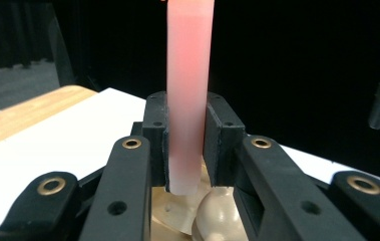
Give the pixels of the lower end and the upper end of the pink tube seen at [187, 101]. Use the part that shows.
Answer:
[182, 194] and [193, 0]
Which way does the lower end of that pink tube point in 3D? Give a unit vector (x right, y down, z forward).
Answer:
x=-0.06, y=0.95, z=0.32
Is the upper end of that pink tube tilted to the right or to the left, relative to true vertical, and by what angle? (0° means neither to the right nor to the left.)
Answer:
To the left by 8 deg
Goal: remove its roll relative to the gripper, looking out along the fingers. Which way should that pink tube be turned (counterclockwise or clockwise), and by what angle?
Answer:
Turn it counterclockwise by 1 deg
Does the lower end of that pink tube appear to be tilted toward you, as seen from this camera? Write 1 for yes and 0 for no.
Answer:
0
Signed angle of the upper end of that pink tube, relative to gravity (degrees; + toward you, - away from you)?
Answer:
-11
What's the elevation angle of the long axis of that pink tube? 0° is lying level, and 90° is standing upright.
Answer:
77 deg
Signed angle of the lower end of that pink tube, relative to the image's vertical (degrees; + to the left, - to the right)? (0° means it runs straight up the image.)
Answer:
3
